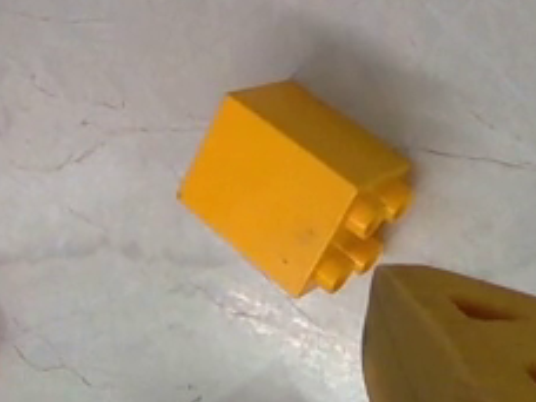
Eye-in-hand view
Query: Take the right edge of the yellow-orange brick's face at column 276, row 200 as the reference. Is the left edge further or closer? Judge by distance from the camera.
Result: Further.
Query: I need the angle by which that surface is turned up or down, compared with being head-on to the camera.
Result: Down by 13 degrees.
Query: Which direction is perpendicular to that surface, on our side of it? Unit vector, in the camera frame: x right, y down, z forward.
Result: [-0.49, 0.20, -0.85]
